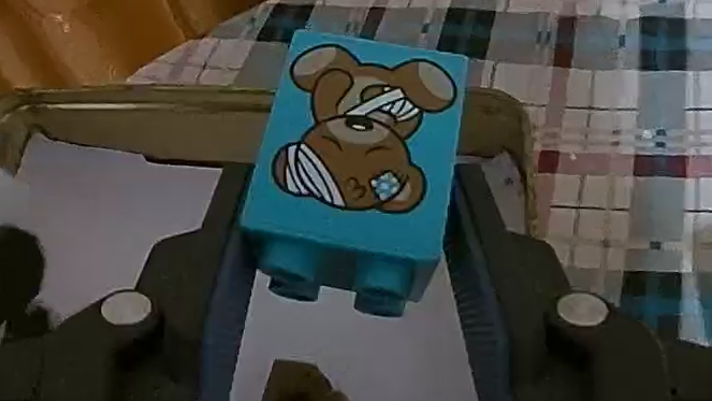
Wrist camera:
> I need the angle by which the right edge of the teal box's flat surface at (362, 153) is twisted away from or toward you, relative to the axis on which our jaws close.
toward me by 3 degrees
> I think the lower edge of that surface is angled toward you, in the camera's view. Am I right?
yes
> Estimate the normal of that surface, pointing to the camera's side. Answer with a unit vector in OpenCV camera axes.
[-0.03, -0.35, -0.94]
